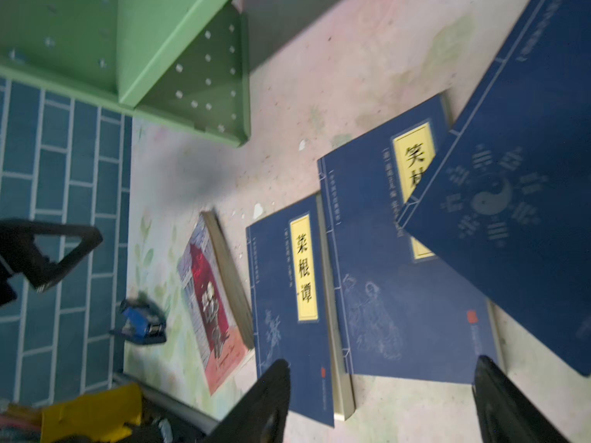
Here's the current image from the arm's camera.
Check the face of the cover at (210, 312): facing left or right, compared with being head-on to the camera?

left

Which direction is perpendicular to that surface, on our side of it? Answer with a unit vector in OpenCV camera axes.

x=-0.81, y=-0.01, z=-0.59

